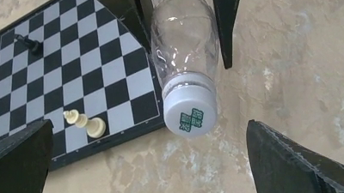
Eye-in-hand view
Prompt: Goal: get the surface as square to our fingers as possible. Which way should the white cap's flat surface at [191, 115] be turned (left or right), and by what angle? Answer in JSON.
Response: {"turn": "right", "degrees": 3}

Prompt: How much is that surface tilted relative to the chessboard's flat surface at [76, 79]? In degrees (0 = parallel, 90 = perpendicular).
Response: 61°

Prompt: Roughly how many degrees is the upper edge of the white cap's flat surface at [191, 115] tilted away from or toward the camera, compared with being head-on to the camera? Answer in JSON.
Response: {"direction": "toward", "degrees": 38}

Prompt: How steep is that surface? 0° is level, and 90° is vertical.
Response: 61°

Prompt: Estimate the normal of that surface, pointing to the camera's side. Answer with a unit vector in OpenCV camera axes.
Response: x=-0.02, y=0.57, z=-0.82

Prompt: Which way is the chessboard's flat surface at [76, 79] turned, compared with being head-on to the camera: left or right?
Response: left

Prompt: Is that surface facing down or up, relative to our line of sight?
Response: up

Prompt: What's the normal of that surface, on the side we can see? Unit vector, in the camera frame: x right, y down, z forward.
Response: x=-0.43, y=-0.35, z=-0.83

